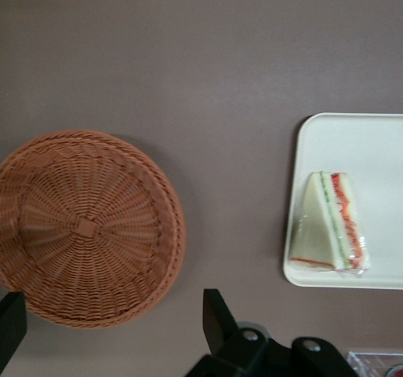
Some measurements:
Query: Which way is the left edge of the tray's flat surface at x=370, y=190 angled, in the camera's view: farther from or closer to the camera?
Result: closer
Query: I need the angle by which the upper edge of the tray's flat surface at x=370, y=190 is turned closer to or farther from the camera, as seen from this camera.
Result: closer by 14°
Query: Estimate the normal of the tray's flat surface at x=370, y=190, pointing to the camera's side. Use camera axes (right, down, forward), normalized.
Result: x=0.12, y=0.19, z=-0.97
